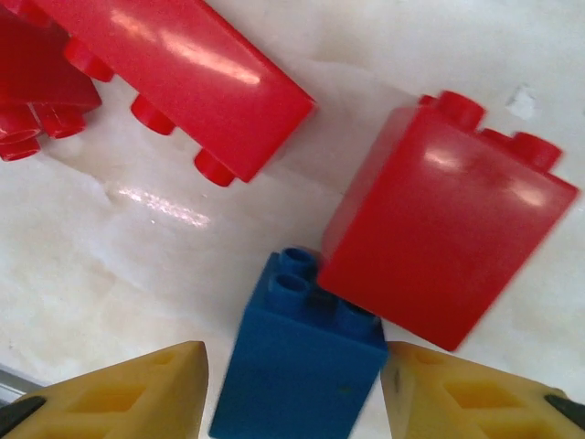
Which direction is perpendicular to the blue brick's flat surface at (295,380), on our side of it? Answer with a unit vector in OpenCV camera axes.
(-0.12, 0.26, -0.96)

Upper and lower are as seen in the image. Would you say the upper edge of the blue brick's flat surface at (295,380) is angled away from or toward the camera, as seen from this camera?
Toward the camera.

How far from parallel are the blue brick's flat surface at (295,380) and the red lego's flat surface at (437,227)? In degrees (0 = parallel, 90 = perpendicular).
2°.

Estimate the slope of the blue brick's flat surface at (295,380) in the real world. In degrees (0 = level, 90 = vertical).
1°.

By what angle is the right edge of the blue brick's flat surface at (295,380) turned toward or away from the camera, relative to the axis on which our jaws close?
7° toward the camera.

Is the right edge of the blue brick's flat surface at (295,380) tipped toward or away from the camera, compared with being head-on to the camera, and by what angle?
8° toward the camera.

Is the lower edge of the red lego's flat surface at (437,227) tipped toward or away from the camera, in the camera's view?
Away from the camera.

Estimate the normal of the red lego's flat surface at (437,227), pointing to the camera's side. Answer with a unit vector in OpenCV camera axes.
(-0.15, 0.26, -0.95)

